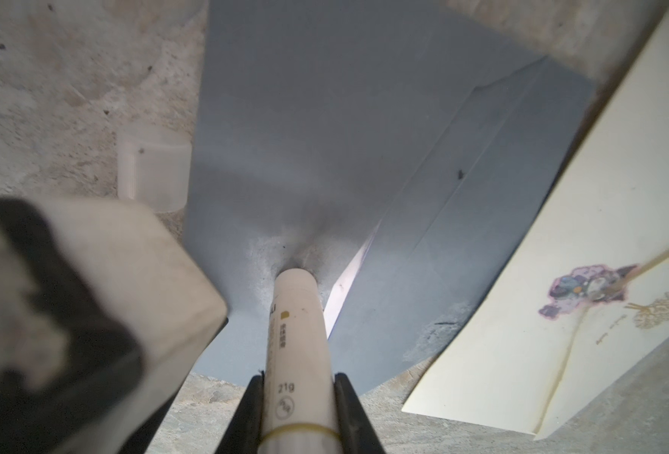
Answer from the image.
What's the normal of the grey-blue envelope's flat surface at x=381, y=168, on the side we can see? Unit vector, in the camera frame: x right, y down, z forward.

x=0.06, y=0.45, z=-0.89

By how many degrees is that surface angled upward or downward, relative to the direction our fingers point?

4° downward

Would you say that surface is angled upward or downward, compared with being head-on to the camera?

downward

